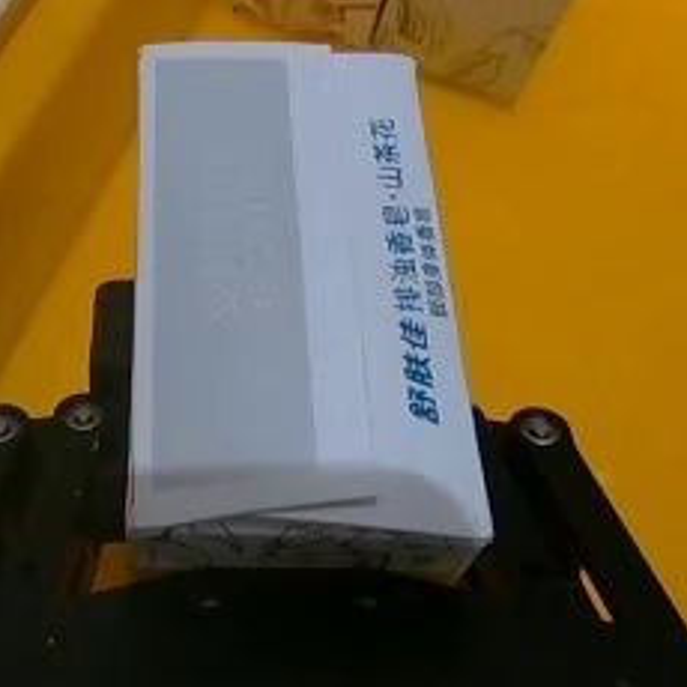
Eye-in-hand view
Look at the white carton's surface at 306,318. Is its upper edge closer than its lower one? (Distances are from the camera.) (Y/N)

N

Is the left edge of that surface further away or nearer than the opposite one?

Nearer

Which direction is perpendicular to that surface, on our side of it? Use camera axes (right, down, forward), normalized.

x=0.16, y=-0.48, z=-0.86

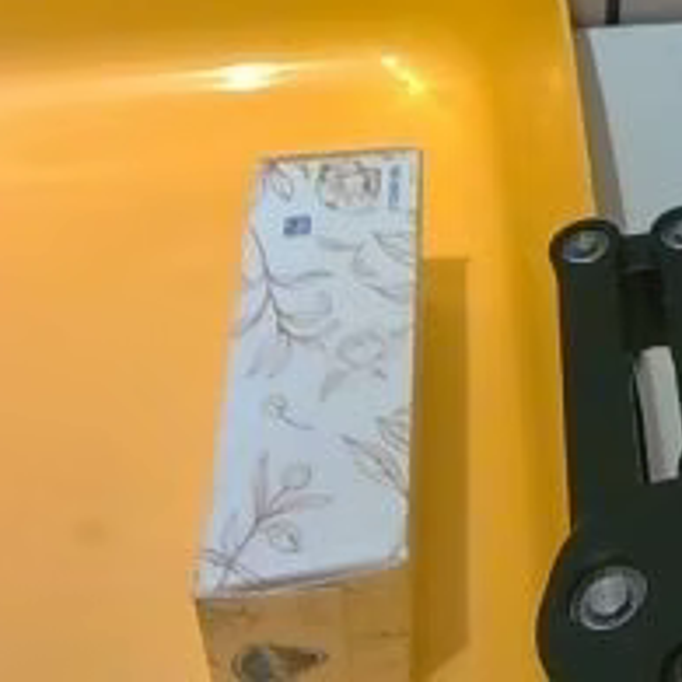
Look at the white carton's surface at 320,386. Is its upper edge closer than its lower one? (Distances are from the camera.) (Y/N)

N

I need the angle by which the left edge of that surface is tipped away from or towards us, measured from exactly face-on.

8 degrees away

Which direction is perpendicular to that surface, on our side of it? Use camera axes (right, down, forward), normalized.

x=-0.10, y=-0.55, z=-0.83

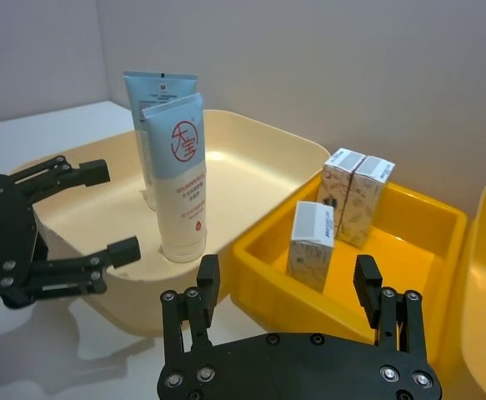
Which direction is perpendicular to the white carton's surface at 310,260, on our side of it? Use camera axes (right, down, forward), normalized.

x=-0.27, y=0.49, z=-0.82

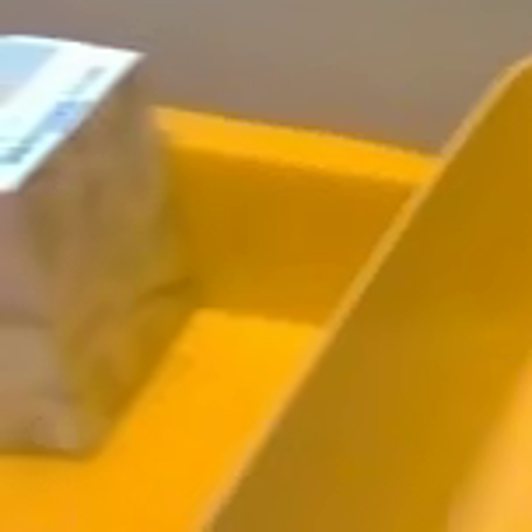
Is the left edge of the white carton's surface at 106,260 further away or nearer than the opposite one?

Nearer

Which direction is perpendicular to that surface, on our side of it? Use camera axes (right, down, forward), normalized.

x=0.92, y=0.16, z=-0.36

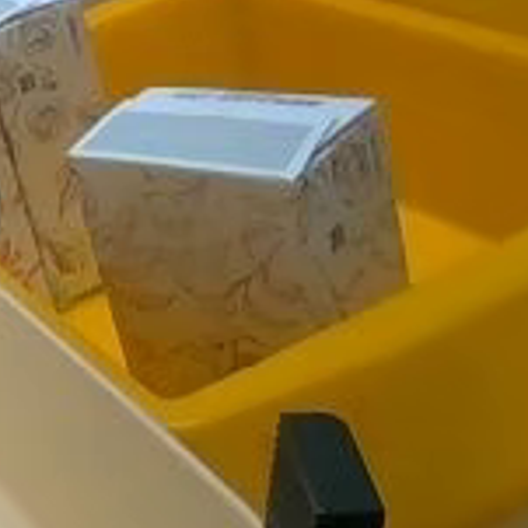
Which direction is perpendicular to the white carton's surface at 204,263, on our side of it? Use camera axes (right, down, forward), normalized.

x=-0.52, y=0.54, z=-0.66

